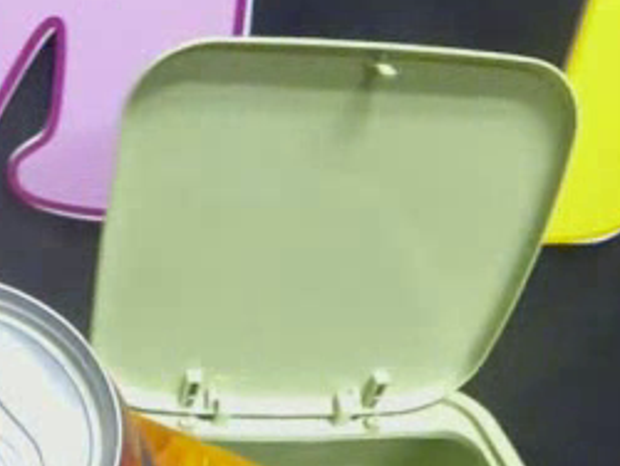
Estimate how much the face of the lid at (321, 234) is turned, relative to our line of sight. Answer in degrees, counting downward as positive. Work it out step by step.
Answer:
Normal (right, down, forward): x=0.23, y=0.49, z=-0.84
Result: 31
